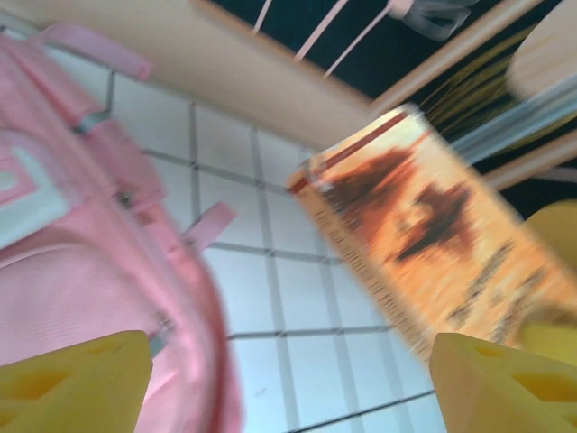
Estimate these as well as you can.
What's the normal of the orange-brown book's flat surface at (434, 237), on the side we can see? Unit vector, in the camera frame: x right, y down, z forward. (0.36, -0.37, -0.86)
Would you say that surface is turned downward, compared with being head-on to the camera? no
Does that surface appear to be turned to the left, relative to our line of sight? no
